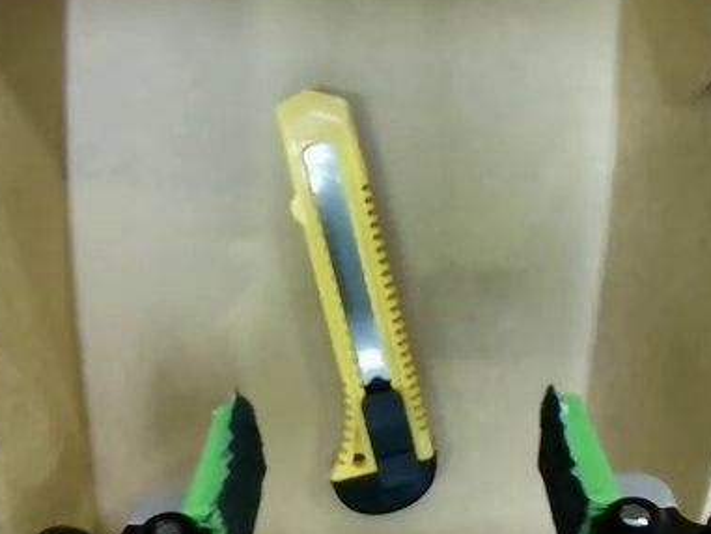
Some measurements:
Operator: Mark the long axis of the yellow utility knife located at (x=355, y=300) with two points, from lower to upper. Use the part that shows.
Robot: (x=403, y=509) and (x=310, y=90)
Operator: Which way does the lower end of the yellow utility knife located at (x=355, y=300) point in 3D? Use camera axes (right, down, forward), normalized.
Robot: (0.20, 0.94, 0.27)
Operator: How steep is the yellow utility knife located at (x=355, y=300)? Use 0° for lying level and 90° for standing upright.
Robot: 3°
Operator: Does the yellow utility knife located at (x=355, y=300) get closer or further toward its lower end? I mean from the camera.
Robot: Further
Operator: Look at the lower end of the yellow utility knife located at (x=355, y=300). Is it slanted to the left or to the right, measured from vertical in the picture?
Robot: To the right
